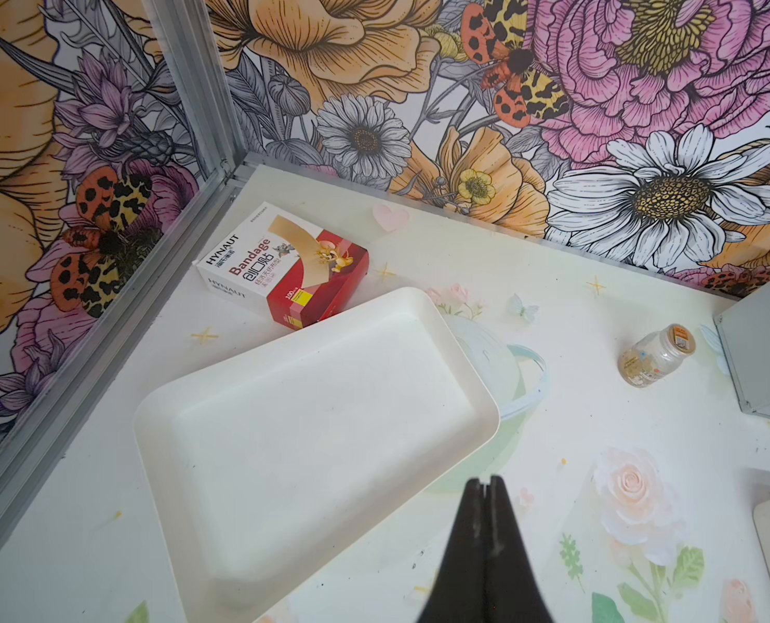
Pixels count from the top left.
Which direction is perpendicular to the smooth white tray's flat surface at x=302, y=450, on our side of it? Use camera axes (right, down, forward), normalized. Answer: [0.05, -0.52, -0.85]
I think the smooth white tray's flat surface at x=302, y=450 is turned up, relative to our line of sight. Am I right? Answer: yes
